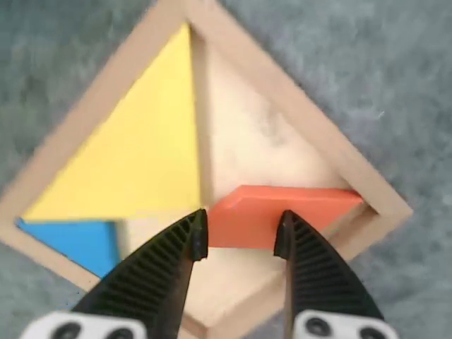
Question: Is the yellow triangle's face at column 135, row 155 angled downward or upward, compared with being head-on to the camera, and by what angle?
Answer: 24 degrees downward.

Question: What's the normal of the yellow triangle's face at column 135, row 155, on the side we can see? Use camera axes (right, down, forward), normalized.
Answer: x=-0.01, y=0.43, z=-0.90

